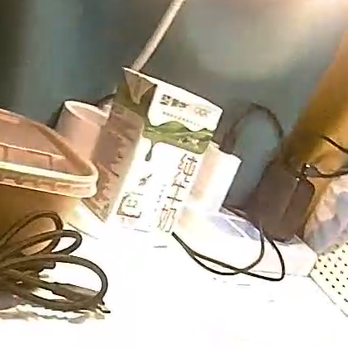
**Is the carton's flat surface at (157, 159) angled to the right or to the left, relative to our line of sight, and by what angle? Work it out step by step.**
Normal (right, down, forward): x=0.58, y=0.39, z=-0.71
Result: 37° right

